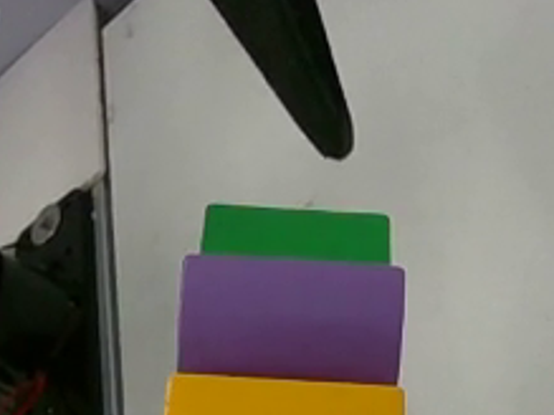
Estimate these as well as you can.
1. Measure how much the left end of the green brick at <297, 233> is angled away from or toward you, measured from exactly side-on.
away by 1 degree
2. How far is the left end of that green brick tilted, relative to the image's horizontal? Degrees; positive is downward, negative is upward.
-4
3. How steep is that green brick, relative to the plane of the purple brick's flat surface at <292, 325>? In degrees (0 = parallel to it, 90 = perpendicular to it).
1 degree
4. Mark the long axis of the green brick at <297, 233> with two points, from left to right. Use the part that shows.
<202, 227> and <392, 240>
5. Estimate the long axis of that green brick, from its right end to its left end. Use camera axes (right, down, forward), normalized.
x=-1.00, y=-0.07, z=0.03
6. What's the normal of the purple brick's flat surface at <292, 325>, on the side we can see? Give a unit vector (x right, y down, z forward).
x=0.00, y=-0.15, z=-0.99
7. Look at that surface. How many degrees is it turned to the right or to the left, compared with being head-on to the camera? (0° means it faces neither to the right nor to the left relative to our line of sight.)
right by 1 degree
